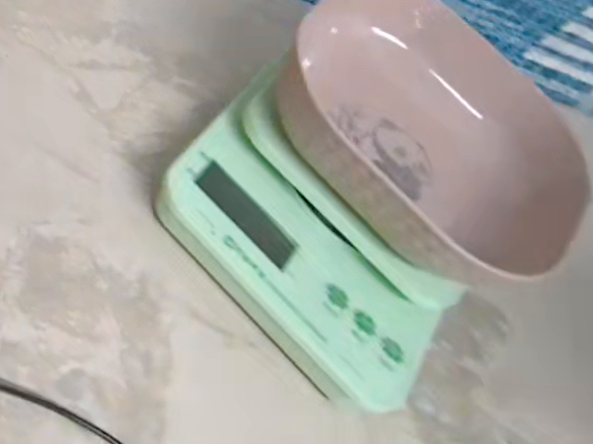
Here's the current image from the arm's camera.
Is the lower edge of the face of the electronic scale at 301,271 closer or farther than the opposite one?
closer
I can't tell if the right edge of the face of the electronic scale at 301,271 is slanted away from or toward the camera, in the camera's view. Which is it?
away
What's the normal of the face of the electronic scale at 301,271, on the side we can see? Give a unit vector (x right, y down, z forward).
(0.63, -0.46, -0.63)
